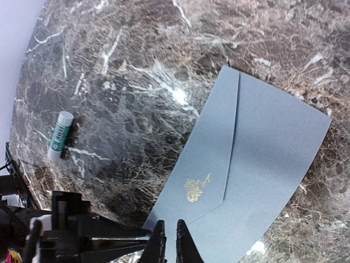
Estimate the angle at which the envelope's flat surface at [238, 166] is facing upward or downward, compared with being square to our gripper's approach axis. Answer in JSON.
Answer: {"direction": "up", "degrees": 27}
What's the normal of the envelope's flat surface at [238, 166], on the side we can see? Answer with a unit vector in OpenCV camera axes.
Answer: [-0.45, -0.02, -0.89]
